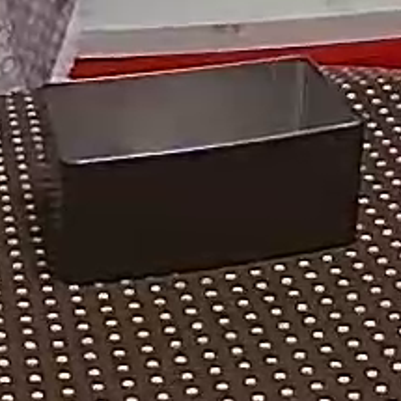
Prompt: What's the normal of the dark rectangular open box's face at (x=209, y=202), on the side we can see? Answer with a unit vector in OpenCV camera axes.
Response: x=0.26, y=0.48, z=-0.84

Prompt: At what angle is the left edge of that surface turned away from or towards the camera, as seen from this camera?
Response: 18° towards

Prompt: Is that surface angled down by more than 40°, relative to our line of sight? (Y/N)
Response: N

